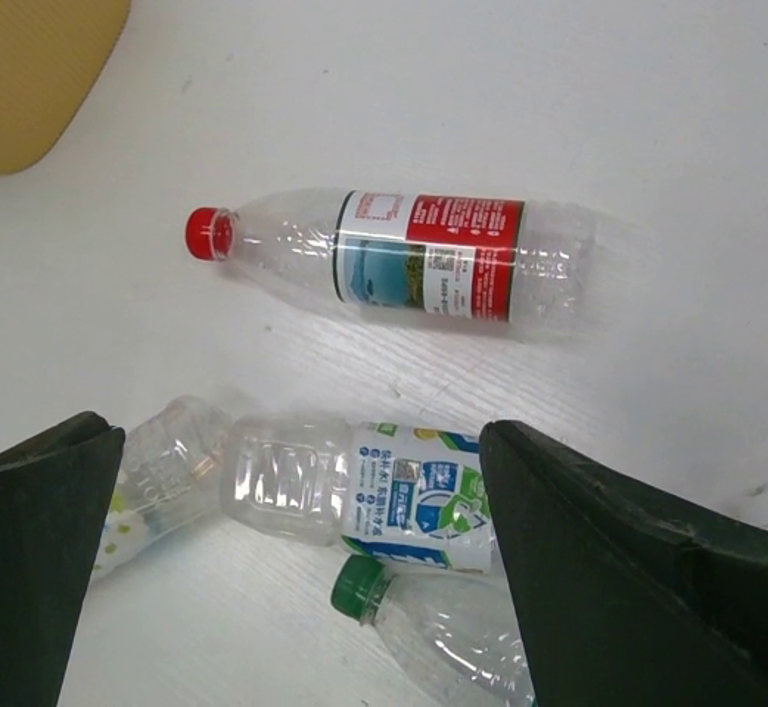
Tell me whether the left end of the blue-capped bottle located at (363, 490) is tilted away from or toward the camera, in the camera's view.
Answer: Away from the camera
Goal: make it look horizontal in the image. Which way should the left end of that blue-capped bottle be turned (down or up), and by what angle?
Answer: Turn it down by 14 degrees
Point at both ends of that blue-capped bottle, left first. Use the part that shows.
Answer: (223, 456) and (510, 526)
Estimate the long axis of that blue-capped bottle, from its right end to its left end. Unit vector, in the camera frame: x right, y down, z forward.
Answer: x=-0.95, y=-0.15, z=0.26
